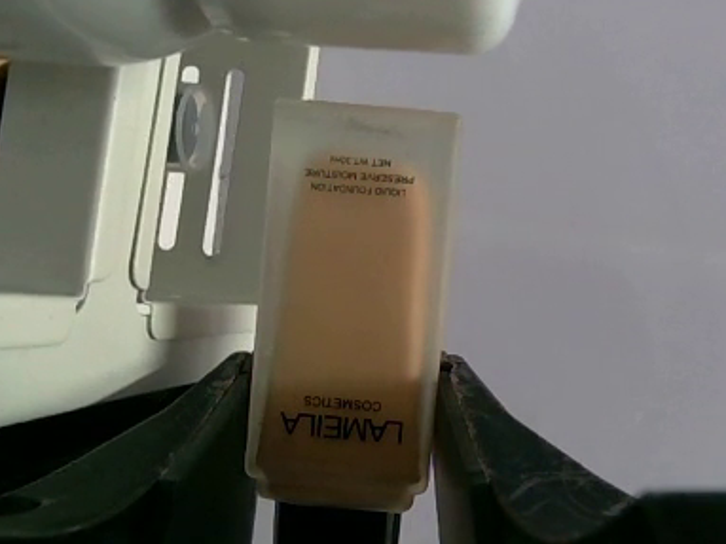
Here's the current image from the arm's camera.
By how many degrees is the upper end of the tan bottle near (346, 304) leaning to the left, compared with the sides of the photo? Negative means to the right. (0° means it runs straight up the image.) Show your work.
Ends: upper (361, 105); lower (331, 506)
Result: -4
